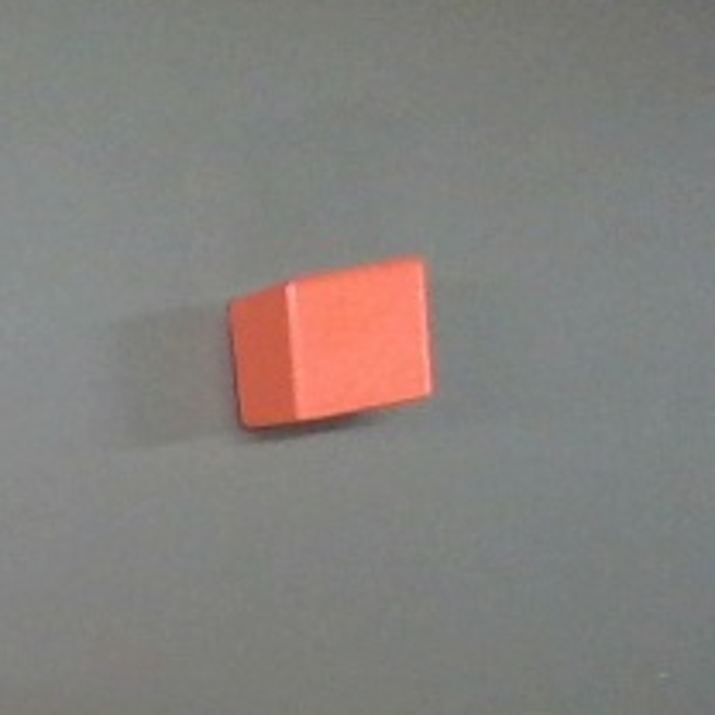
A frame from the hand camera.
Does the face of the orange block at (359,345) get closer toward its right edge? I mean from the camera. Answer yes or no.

No.

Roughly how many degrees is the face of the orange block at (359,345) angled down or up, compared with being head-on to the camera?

5 deg up.

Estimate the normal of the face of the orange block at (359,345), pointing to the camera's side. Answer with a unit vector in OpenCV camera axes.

(0.46, -0.06, -0.88)

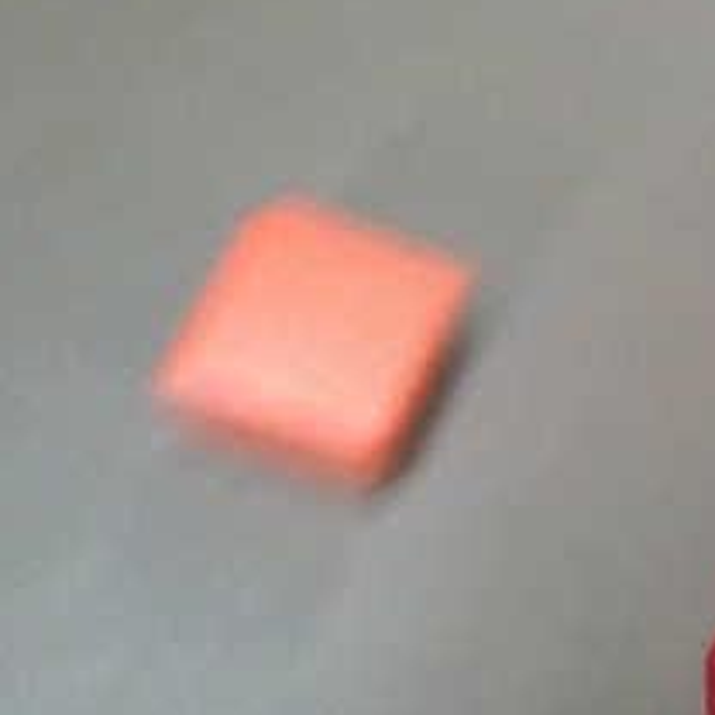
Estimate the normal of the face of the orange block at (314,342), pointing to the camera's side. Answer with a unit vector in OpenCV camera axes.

(0.01, -0.31, -0.95)

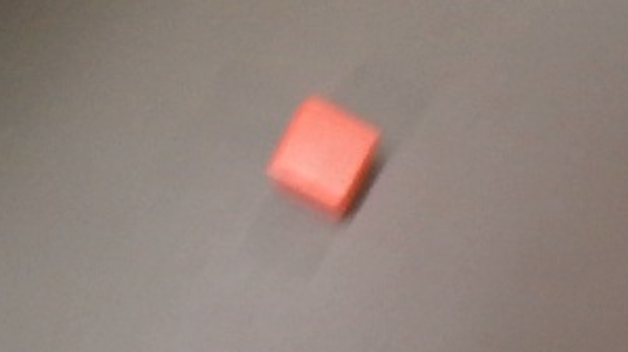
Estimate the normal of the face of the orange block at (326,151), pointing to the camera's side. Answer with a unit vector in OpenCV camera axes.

(-0.03, -0.25, -0.97)

